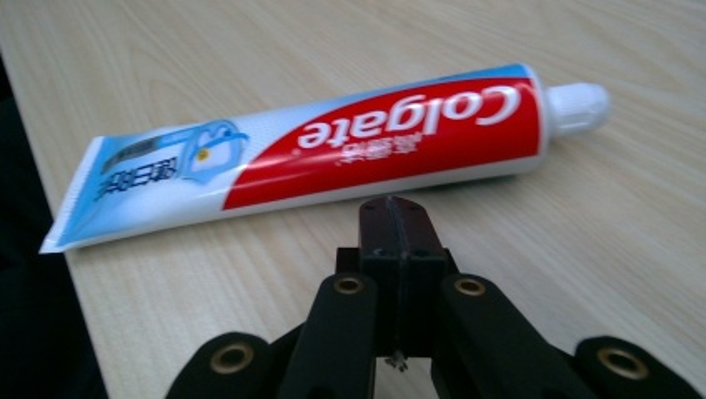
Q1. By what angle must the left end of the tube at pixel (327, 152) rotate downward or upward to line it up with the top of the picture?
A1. Turn it up by 10 deg.

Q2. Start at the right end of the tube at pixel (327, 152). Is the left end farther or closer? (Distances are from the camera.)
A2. Farther.

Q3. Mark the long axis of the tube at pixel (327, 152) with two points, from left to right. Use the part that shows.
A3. (26, 205) and (609, 102)

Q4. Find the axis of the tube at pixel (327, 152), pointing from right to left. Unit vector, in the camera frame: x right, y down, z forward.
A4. (-0.97, 0.15, 0.18)

